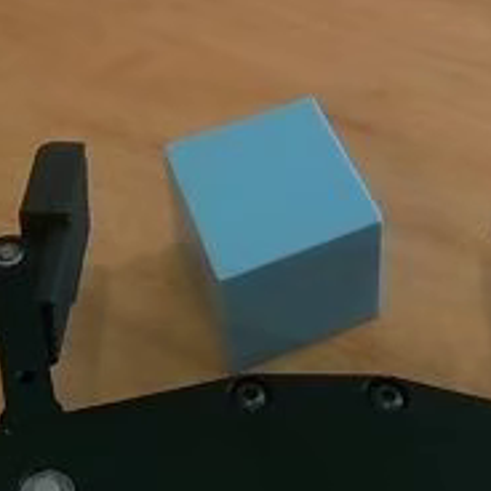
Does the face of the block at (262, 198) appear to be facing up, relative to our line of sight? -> yes
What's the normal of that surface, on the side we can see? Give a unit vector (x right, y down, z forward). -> [-0.05, -0.54, -0.84]
